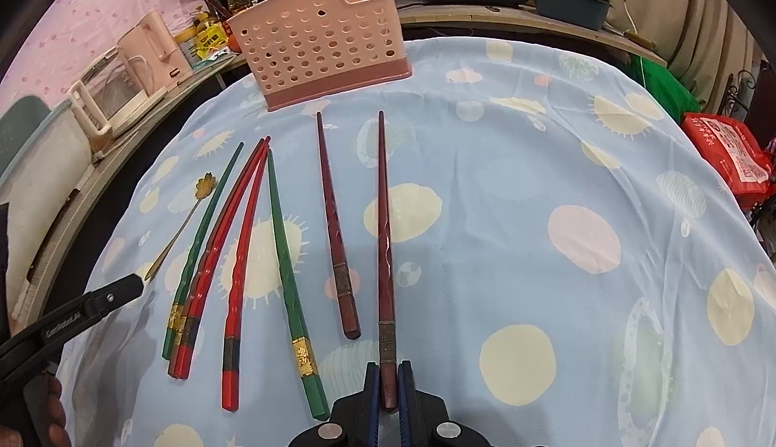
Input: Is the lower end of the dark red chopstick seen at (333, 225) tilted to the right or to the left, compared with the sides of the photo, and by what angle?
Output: 9° right
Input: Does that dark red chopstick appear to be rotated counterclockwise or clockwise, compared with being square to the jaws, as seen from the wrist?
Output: CCW
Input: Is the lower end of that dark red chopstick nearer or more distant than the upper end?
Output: Nearer
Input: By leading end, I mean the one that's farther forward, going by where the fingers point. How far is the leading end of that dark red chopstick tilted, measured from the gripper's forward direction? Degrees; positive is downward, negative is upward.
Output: -45
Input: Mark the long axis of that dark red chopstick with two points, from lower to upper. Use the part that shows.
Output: (354, 340) and (318, 112)
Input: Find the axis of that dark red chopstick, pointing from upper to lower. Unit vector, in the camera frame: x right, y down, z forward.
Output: (0.22, 0.69, -0.69)
